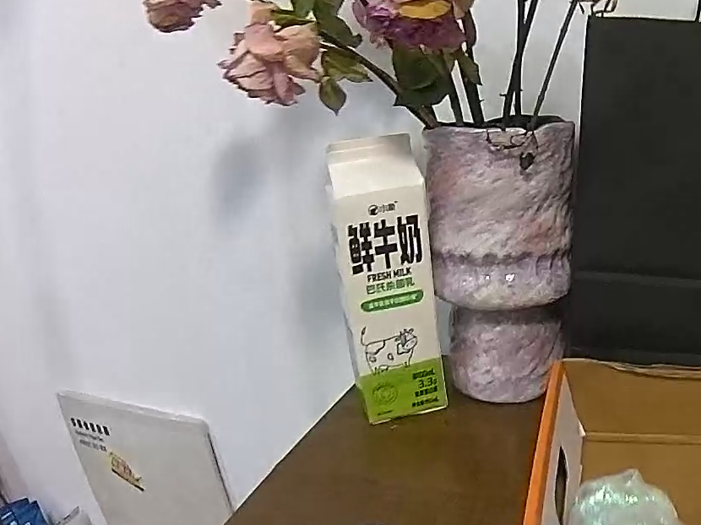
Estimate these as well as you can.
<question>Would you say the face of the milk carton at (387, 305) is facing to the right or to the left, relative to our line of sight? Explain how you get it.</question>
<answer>Normal (right, down, forward): (0.13, 0.23, -0.96)
Result: Right</answer>
